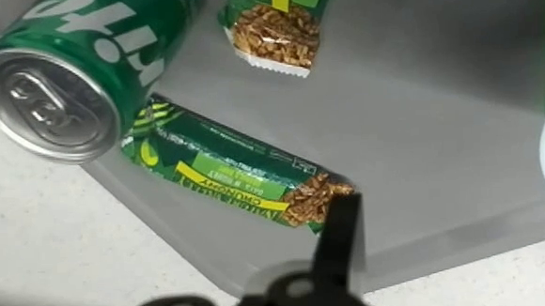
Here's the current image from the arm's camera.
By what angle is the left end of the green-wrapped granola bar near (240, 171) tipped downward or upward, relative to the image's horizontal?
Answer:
Up by 21 degrees.
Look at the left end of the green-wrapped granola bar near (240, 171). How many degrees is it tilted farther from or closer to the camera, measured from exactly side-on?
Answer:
Closer by 5 degrees.
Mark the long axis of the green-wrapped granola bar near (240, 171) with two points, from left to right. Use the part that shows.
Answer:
(127, 129) and (345, 211)
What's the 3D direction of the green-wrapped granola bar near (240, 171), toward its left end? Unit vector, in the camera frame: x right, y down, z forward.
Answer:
(-0.92, -0.37, -0.12)
